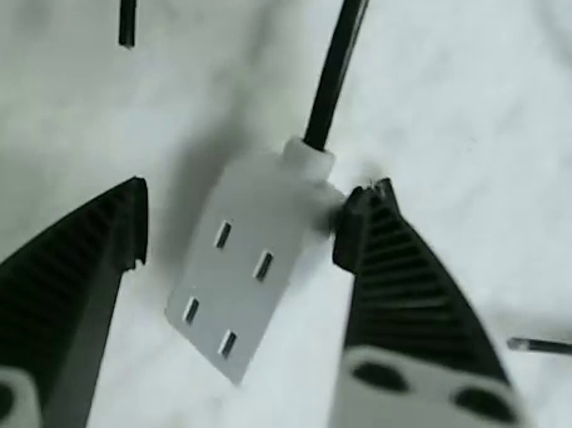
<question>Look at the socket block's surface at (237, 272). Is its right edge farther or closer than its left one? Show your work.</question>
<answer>Normal (right, down, forward): x=-0.50, y=0.03, z=-0.86
Result: Closer.</answer>
